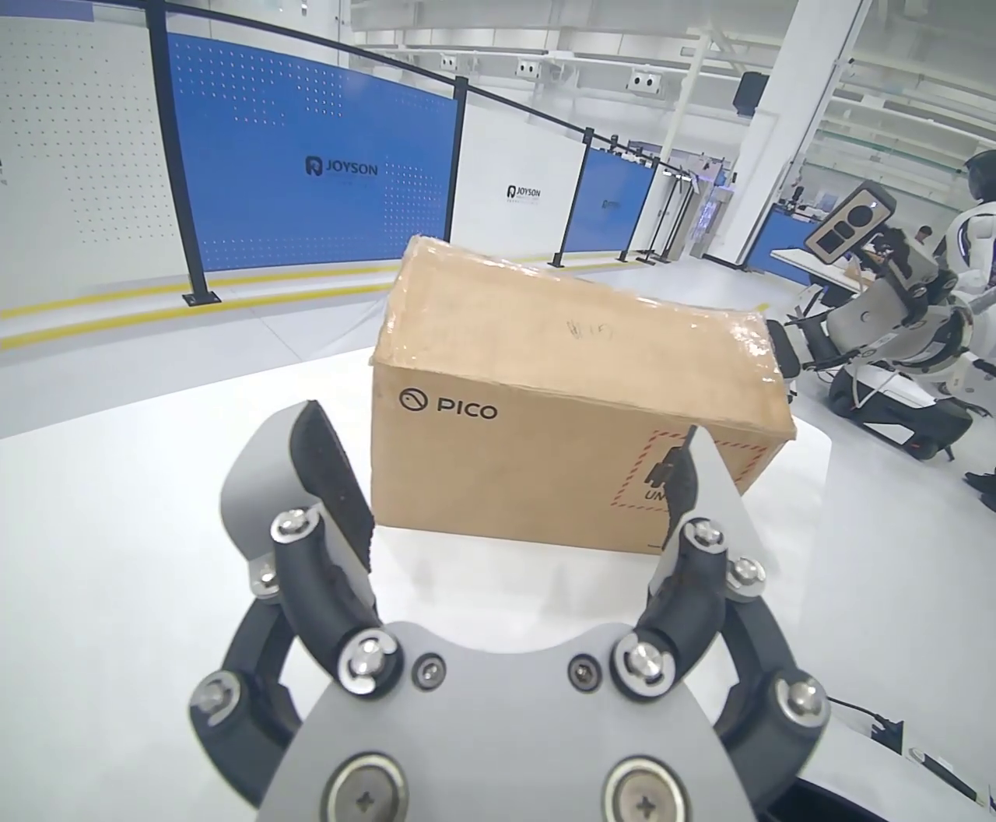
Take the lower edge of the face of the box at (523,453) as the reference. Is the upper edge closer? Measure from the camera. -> Yes
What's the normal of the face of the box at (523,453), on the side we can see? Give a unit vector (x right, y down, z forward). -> (-0.02, 0.64, -0.77)
